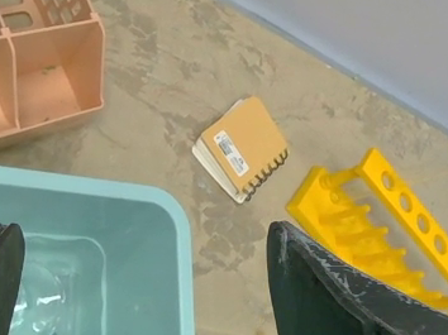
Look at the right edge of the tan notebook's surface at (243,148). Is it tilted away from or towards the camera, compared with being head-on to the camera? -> Away
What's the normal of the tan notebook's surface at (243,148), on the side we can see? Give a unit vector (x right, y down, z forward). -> (0.58, -0.28, -0.76)
